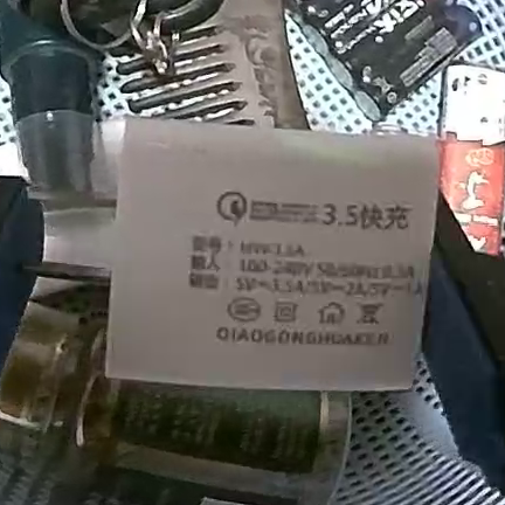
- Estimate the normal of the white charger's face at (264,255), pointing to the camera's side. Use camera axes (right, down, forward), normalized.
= (0.09, 0.11, -0.99)
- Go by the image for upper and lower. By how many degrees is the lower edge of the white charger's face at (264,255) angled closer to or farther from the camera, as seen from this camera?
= 7° farther
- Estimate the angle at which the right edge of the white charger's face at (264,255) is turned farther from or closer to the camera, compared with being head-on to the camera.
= 6° farther
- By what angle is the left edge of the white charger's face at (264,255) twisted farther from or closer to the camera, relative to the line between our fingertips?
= 2° closer
